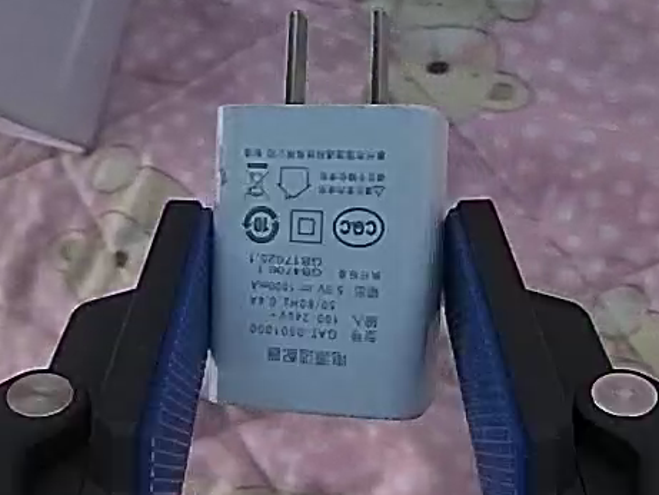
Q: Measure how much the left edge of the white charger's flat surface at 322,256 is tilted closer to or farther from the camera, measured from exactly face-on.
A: Farther by 11 degrees
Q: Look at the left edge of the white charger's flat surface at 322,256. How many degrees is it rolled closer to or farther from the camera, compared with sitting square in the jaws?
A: Farther by 12 degrees
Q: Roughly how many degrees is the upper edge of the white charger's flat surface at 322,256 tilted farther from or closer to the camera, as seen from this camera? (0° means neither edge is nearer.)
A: Closer by 3 degrees
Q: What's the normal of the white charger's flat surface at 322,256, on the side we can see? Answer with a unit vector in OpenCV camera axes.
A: x=-0.19, y=0.05, z=-0.98
